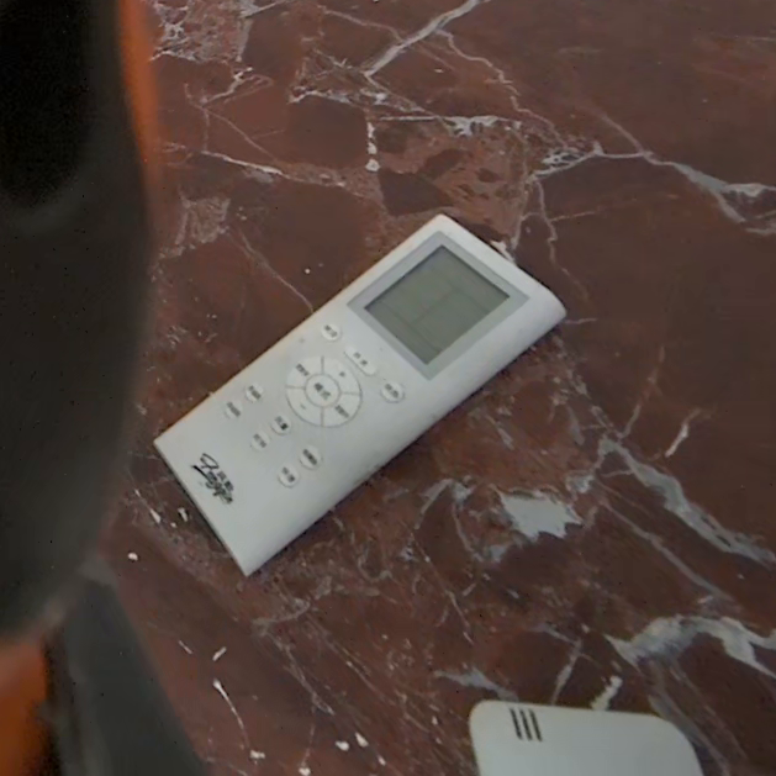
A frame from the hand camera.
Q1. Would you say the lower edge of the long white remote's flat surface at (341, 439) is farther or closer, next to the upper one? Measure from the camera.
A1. closer

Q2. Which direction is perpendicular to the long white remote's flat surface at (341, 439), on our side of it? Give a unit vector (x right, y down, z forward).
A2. x=-0.03, y=-0.42, z=-0.91

